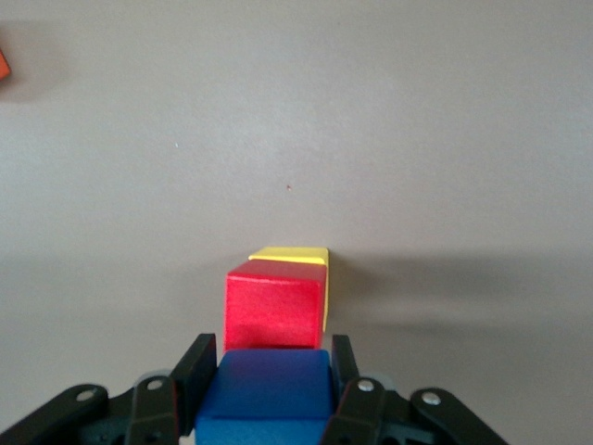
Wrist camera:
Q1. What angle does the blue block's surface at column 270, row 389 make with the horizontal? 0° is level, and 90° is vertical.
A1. 86°

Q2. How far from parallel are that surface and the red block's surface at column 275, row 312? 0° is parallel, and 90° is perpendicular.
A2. 85°

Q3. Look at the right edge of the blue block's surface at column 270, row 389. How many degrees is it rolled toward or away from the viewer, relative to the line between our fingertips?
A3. 0°

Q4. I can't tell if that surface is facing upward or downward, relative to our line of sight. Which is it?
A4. up

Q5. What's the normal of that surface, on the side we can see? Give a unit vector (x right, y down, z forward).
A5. [-0.01, -0.99, -0.13]

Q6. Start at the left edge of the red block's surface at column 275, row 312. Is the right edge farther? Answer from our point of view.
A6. no

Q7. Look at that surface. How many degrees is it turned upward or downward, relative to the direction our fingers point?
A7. 5° up

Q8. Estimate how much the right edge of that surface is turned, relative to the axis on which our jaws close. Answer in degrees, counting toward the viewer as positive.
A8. 9

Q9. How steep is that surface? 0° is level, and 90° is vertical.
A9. 2°

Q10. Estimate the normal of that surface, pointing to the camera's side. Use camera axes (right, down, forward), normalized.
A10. [-0.16, 0.03, -0.99]

